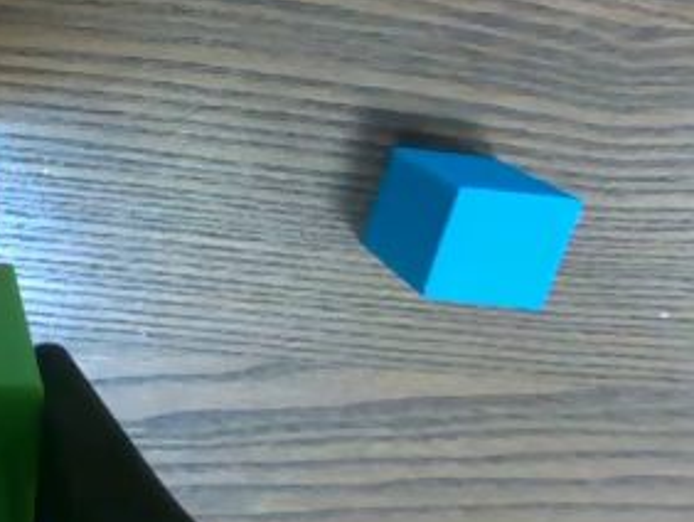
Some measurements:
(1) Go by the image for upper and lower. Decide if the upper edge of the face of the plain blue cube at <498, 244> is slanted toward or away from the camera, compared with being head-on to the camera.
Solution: toward
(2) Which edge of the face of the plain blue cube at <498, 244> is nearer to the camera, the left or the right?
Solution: left
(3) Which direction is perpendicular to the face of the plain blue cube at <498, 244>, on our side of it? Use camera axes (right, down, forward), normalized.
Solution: [0.41, 0.40, -0.82]
